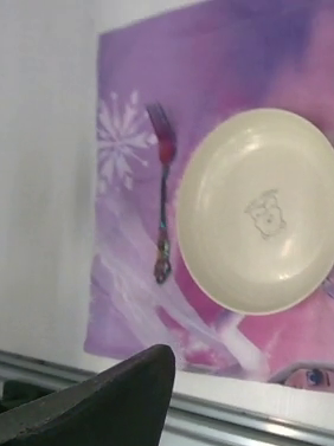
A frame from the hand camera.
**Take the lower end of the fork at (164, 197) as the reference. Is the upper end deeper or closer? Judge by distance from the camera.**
Deeper

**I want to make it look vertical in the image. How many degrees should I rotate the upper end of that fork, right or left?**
Turn it left by 2 degrees

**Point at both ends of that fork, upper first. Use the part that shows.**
(167, 104) and (161, 284)

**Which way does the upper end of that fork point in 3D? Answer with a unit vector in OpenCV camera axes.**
[0.05, -0.99, 0.13]

